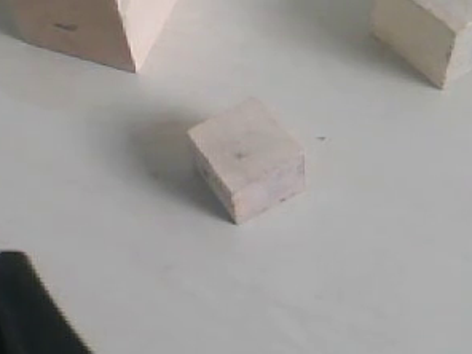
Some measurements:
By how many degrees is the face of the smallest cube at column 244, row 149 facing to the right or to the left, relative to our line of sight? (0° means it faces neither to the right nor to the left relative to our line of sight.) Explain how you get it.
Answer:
Normal (right, down, forward): x=-0.06, y=-0.45, z=-0.89
Result: 3° left
